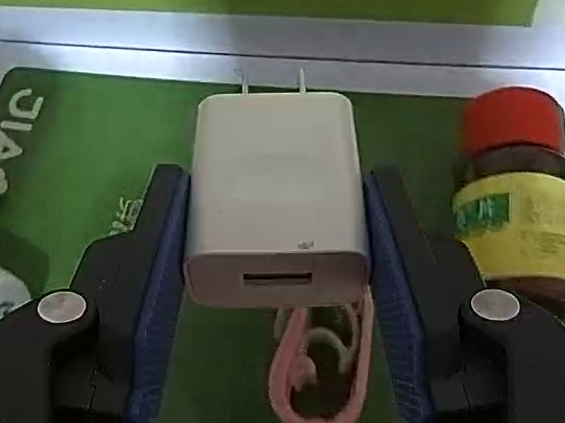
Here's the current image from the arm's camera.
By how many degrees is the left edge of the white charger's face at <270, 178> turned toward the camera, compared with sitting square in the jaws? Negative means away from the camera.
-4
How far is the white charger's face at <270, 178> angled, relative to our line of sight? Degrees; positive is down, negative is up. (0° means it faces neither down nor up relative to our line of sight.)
-35
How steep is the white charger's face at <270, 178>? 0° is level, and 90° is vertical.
7°
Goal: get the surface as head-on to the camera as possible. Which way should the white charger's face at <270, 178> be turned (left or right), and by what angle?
Turn it right by 5°
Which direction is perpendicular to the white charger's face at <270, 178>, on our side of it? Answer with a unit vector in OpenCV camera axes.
(-0.05, -0.53, -0.85)
